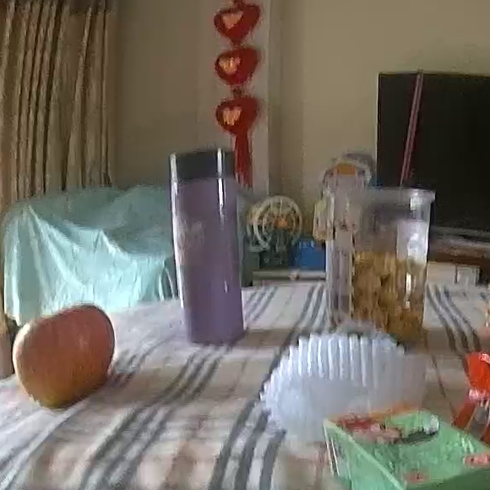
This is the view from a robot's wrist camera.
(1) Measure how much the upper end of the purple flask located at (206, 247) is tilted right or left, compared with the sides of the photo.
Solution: 3 deg left.
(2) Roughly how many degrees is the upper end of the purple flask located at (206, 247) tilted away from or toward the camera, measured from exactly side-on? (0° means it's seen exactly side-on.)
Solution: 2 deg toward.
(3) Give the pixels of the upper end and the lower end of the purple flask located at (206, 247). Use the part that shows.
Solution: (202, 149) and (214, 345)
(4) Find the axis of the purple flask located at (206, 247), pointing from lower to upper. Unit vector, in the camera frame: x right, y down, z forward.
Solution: x=-0.07, y=-1.00, z=-0.05
